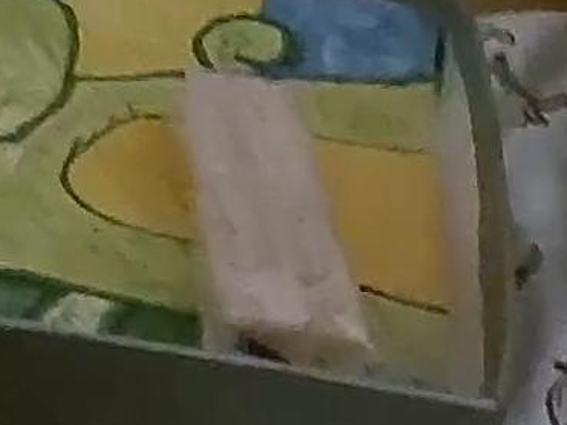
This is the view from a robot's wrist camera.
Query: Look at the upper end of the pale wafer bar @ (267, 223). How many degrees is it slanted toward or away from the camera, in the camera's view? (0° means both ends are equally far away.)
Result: 56° away
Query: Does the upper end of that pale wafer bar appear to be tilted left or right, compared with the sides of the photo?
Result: left
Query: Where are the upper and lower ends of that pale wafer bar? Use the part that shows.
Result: (226, 63) and (302, 385)
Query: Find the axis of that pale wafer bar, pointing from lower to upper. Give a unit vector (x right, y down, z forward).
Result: [-0.13, -0.56, 0.82]
